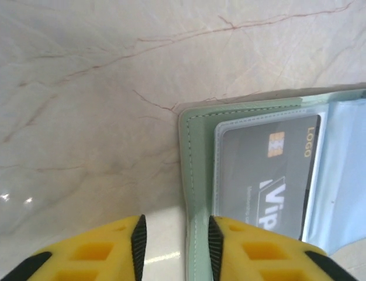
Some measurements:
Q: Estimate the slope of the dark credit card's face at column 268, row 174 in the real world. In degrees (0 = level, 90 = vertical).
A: 3°.
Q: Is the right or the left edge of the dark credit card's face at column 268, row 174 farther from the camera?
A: Right.
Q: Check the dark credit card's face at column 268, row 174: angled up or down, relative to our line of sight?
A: Down.
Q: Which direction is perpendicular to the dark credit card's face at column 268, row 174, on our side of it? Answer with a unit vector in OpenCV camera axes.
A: x=0.37, y=0.24, z=-0.90
